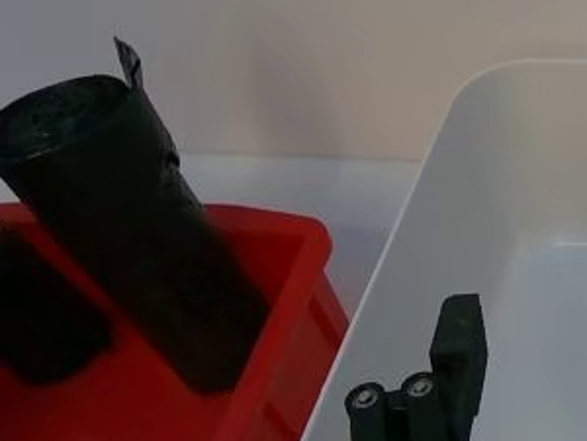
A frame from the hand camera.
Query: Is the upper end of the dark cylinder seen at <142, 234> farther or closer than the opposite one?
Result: closer
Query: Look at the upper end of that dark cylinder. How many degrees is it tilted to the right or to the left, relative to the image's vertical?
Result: 36 degrees to the left
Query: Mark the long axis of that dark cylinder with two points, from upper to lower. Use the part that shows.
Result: <34, 83> and <245, 376>
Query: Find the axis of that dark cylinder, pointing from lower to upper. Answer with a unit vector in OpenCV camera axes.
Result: (-0.33, -0.64, -0.70)
